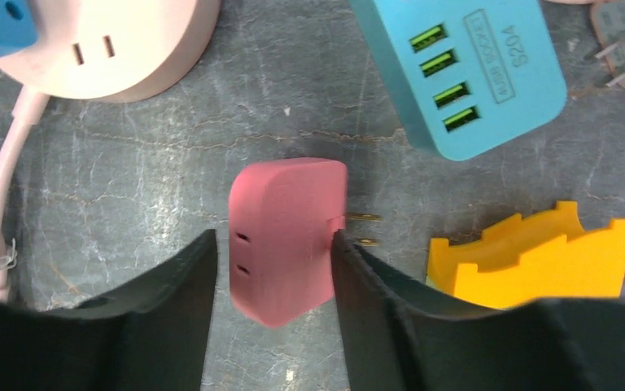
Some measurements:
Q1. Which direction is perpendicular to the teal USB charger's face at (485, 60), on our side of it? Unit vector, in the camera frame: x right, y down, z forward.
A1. [0.03, 0.22, -0.98]

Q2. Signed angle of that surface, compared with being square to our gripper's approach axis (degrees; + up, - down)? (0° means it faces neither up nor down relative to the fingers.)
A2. 38

